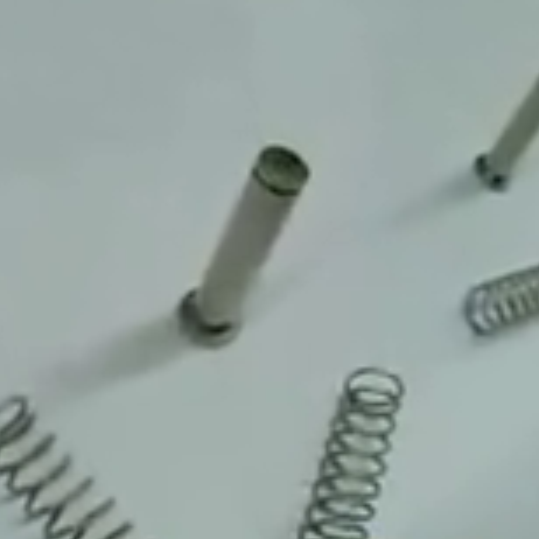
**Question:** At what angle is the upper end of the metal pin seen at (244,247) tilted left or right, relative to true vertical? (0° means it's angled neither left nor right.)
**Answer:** 0 degrees

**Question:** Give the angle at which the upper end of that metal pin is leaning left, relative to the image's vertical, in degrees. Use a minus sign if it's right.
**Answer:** -26

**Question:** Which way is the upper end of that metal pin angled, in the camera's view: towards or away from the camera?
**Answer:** towards

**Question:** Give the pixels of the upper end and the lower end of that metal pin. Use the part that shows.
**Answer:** (290,151) and (196,342)

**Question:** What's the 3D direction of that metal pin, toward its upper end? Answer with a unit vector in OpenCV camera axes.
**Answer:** [0.33, -0.59, -0.74]

